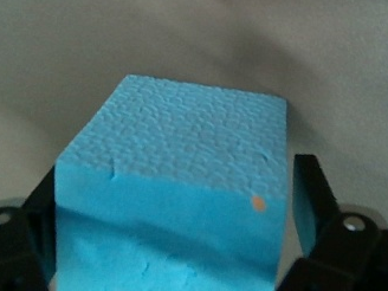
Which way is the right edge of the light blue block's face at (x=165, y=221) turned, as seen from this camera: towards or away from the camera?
towards
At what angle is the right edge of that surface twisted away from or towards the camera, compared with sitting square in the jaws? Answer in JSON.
{"direction": "towards", "degrees": 6}
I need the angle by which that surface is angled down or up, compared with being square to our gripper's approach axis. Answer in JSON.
{"direction": "down", "degrees": 6}
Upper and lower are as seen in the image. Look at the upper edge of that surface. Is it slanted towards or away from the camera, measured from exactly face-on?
towards
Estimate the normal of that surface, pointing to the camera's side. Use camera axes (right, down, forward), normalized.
x=-0.15, y=0.45, z=-0.88
